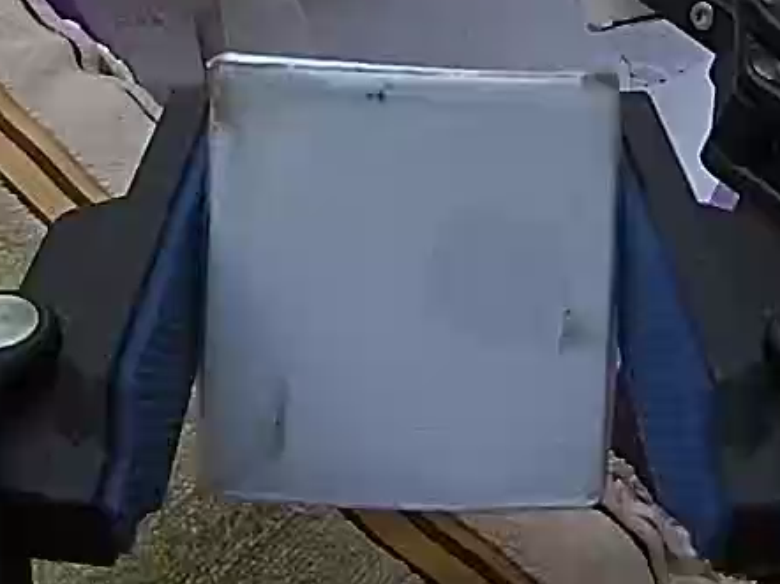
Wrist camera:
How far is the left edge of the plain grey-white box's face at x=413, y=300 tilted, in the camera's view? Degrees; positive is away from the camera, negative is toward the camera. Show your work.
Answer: Normal (right, down, forward): x=0.11, y=0.10, z=-0.99
Result: -8
